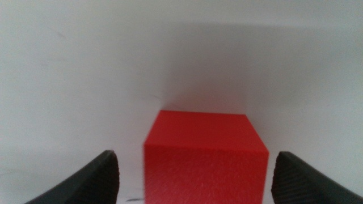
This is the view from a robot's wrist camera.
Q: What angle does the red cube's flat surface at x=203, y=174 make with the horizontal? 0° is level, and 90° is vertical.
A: 1°
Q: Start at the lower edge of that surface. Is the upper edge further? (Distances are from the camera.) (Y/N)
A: N
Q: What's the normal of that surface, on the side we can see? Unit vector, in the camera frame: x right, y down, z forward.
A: (-0.04, 0.22, -0.97)
